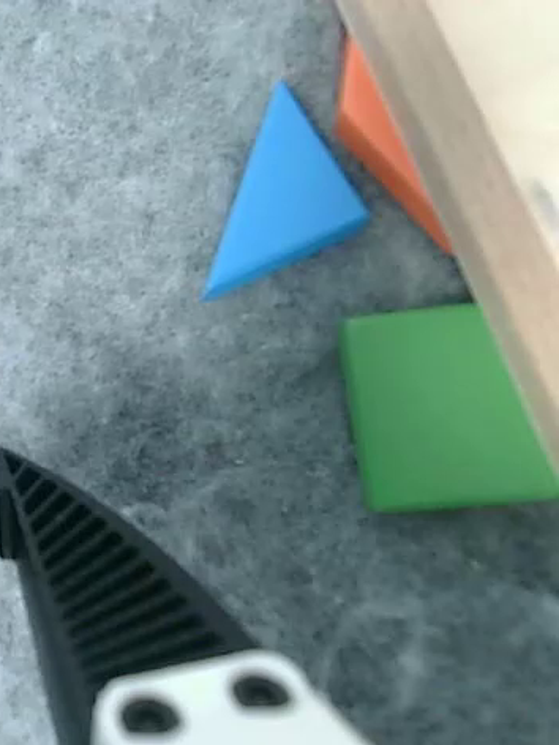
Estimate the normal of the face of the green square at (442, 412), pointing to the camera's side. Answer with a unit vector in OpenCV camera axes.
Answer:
x=0.03, y=-0.09, z=-1.00
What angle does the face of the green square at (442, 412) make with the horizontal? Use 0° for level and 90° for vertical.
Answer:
3°
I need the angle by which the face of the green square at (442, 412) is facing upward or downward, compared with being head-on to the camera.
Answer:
2° upward
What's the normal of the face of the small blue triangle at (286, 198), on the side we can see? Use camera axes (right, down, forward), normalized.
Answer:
x=0.01, y=-0.10, z=-1.00
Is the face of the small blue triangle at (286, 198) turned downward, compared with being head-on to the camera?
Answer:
no
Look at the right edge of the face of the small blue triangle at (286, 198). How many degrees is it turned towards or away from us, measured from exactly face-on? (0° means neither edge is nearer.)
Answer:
0°
